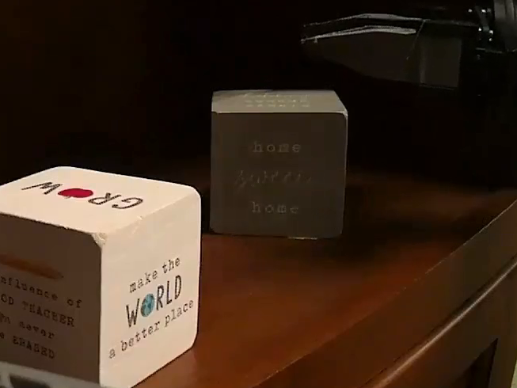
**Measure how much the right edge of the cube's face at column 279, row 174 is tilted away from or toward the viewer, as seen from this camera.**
away by 4°

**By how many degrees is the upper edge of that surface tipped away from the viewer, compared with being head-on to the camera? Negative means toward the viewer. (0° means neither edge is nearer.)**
-17

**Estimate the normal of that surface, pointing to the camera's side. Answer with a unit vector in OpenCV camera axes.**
x=0.04, y=0.32, z=-0.95

